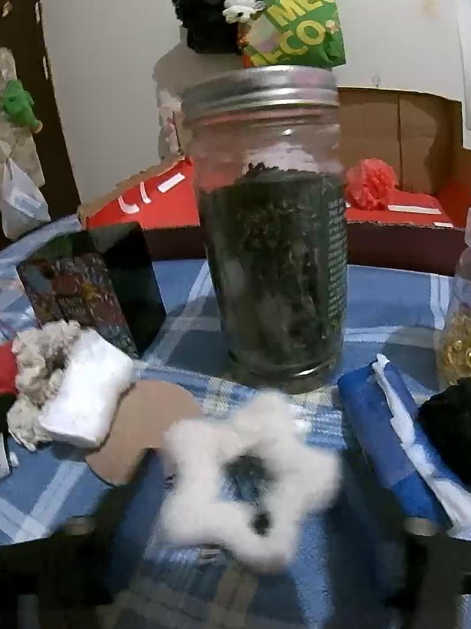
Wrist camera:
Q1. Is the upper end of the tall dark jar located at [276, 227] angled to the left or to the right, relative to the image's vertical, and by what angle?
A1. Left by 5 degrees

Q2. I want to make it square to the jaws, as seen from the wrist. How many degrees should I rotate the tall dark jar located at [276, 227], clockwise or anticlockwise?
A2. Turn it clockwise by 8 degrees

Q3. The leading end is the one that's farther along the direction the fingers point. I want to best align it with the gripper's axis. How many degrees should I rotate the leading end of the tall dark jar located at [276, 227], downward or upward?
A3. Turn it up by 65 degrees

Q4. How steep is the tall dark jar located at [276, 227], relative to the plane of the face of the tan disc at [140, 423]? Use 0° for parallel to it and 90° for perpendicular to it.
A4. 86 degrees

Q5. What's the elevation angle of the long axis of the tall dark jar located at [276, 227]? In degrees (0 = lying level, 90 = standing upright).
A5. 89 degrees

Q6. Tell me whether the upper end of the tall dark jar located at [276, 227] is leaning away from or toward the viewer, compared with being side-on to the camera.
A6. Toward

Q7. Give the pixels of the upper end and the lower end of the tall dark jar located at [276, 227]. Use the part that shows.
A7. [258, 66] and [288, 393]

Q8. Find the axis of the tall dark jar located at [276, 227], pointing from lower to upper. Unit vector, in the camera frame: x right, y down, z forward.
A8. x=-0.14, y=-0.85, z=-0.51

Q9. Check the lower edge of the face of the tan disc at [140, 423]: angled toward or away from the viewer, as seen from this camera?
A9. Toward

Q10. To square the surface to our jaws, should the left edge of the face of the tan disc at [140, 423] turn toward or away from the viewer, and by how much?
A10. Turn it toward the viewer by 8 degrees

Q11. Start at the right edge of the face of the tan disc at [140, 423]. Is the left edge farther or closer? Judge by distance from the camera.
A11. Farther

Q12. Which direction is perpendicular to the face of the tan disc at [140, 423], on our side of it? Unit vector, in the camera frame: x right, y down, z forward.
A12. x=-0.15, y=-0.81, z=-0.57

